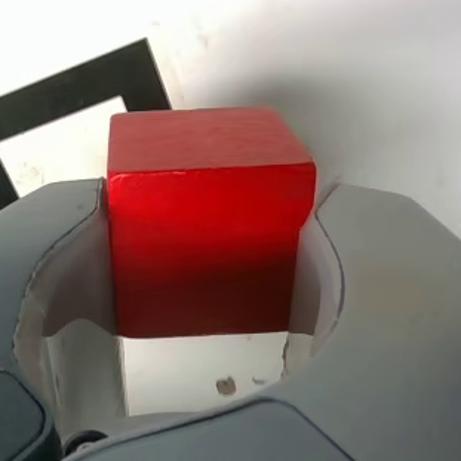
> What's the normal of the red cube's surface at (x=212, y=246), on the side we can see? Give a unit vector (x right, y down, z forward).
[0.08, 0.43, -0.90]
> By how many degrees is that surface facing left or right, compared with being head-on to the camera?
3 deg right.
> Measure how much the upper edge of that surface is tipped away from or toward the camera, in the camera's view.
27 deg toward the camera.
